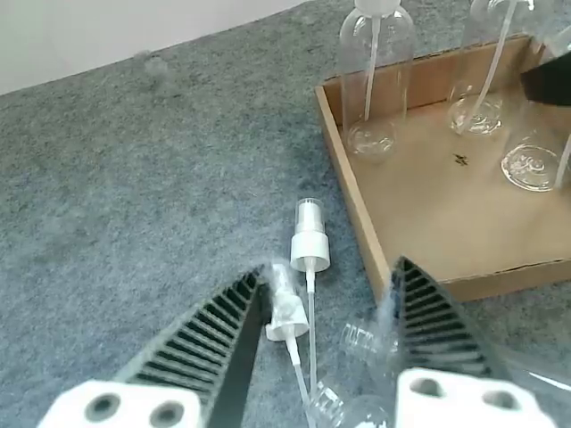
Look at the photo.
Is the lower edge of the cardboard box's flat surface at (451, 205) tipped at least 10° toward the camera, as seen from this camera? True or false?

true

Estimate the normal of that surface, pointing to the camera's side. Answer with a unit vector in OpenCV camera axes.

[-0.14, -0.54, -0.83]

